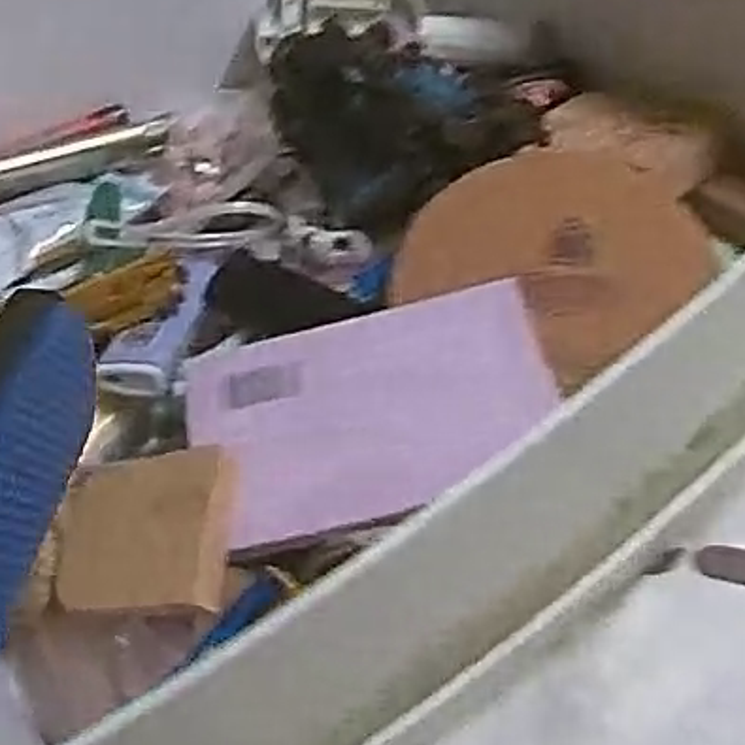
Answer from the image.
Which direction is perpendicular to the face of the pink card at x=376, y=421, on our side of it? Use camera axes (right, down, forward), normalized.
(-0.17, -0.61, -0.77)

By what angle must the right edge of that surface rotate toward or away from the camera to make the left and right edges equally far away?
turn it 12 degrees away from the camera

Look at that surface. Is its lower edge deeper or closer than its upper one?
closer

